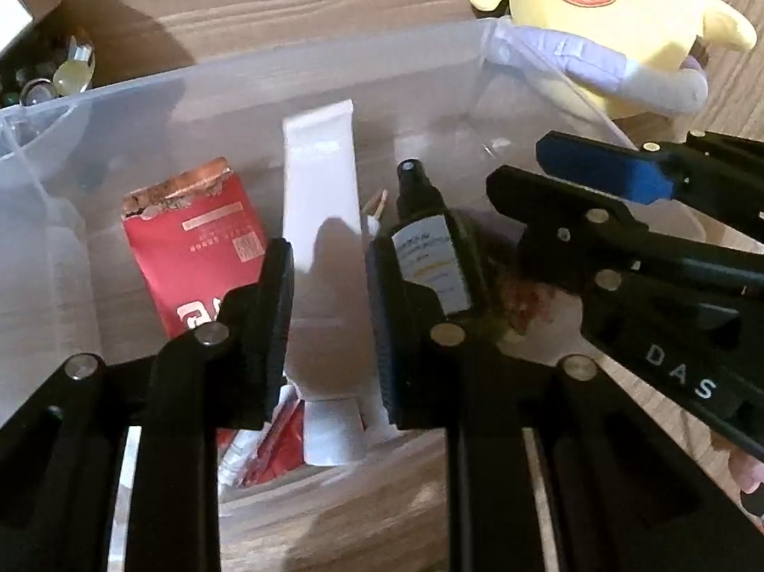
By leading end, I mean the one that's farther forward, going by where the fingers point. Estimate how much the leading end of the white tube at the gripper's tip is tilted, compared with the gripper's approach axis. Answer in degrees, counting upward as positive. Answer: 46
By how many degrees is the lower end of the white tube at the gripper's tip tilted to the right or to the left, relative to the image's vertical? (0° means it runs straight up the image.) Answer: 3 deg right
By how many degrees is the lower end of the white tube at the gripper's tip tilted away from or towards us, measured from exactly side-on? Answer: 12 deg towards
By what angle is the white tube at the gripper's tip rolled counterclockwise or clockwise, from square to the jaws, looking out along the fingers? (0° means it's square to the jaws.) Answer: 4 deg CCW
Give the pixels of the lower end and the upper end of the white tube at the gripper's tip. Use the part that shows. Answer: (337, 465) and (320, 101)
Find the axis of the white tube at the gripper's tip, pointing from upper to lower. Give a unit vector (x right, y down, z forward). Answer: x=0.08, y=0.98, z=-0.16
